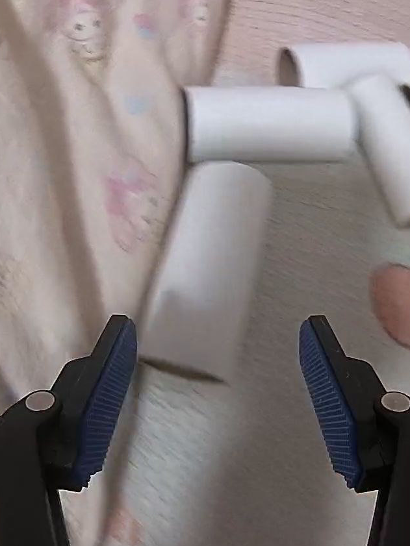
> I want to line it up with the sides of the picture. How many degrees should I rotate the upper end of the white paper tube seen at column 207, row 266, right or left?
Turn it 12 degrees left
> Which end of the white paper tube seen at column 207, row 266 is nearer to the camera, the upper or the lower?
The lower end
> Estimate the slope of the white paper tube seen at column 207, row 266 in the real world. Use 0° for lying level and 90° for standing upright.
2 degrees
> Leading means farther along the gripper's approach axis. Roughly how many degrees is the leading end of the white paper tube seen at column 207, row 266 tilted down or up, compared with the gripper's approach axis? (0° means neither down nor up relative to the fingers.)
47 degrees up
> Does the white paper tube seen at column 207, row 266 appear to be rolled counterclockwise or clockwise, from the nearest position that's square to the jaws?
Clockwise
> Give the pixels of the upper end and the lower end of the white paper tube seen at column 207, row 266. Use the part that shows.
column 230, row 161 and column 185, row 372
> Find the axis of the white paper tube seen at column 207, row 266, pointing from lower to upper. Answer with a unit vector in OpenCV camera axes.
(0.20, -0.92, 0.34)
